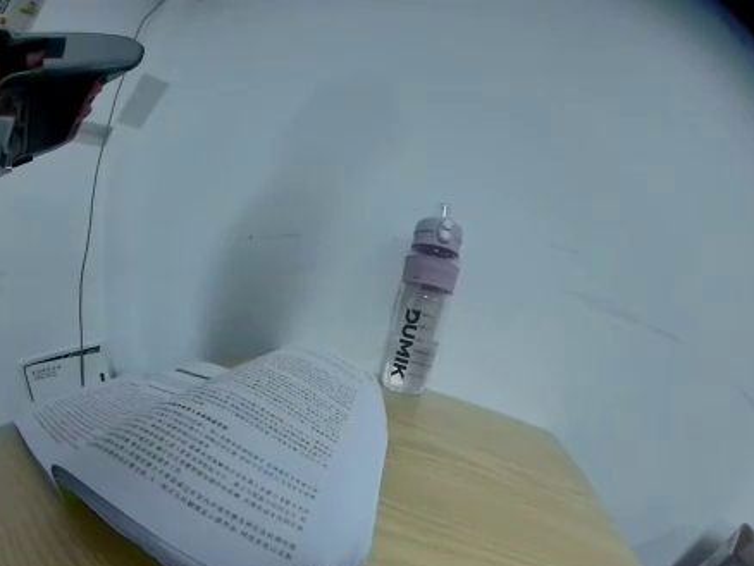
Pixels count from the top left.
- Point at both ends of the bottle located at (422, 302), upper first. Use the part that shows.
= (444, 203) and (398, 392)
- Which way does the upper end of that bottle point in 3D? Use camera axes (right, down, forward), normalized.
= [0.20, -0.97, 0.13]
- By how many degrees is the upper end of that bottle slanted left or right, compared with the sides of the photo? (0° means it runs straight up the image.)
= 14° right
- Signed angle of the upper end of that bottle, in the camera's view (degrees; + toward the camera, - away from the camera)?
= -6
